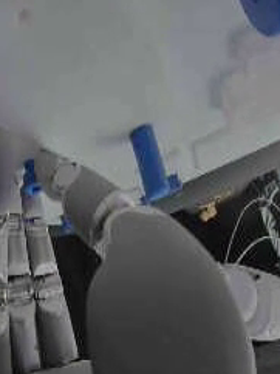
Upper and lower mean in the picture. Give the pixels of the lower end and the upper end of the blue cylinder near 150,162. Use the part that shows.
159,198 and 140,126
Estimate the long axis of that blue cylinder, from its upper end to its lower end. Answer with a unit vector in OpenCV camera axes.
(0.25, 0.90, -0.37)
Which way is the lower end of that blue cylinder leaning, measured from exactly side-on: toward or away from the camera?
toward the camera
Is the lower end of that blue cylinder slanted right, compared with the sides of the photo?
yes
